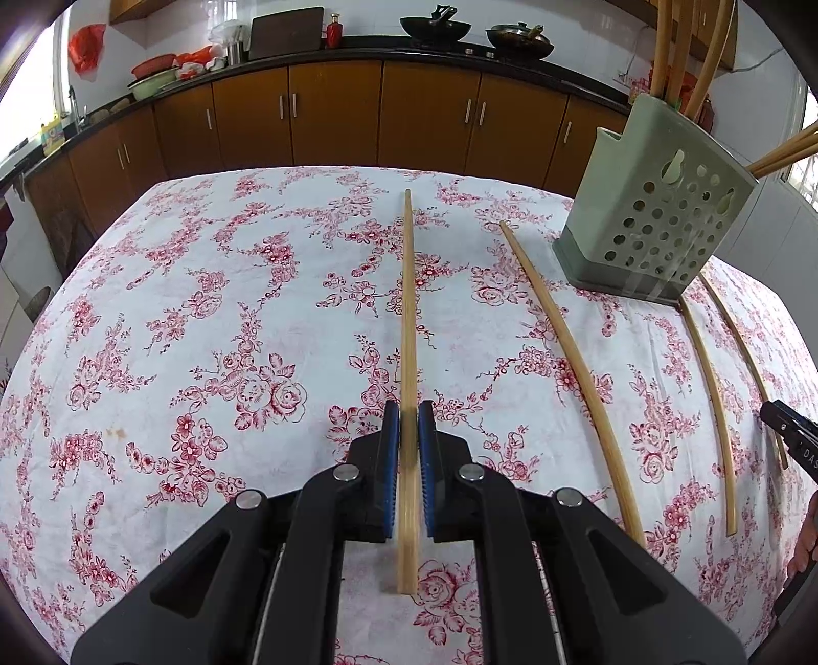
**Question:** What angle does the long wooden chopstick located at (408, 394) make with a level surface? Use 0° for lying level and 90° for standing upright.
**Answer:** 0 degrees

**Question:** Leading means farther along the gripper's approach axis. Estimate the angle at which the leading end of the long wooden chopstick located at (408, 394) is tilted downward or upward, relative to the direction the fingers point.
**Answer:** upward by 37 degrees

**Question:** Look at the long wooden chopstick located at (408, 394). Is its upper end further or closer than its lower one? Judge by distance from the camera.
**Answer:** further

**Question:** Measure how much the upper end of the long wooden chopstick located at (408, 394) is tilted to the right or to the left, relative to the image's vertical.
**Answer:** 0 degrees

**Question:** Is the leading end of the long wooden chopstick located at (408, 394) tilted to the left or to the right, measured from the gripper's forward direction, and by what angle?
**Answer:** 0 degrees

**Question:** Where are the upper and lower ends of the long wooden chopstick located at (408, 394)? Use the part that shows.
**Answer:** (408, 189) and (409, 595)

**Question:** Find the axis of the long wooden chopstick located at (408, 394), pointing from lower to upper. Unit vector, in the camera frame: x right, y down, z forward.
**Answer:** (0.00, -0.79, 0.61)

